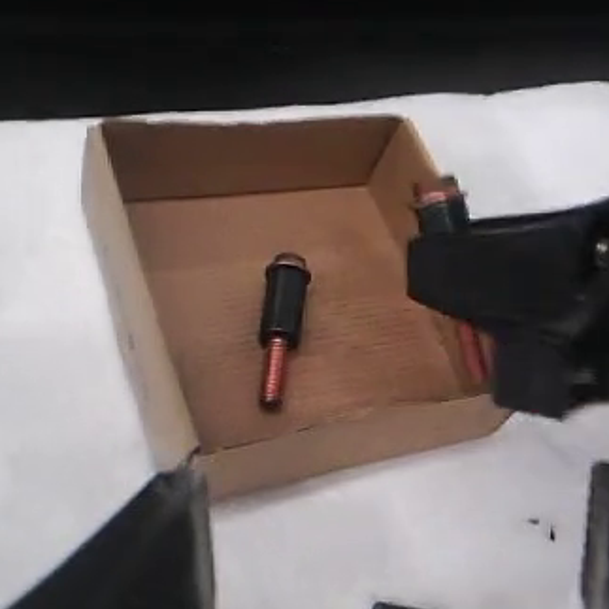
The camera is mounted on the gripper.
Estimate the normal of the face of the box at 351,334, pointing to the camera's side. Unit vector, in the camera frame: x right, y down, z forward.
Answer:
(0.26, -0.56, -0.79)
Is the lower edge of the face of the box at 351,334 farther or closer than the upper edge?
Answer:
Closer.
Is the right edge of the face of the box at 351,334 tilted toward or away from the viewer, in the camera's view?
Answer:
Away.
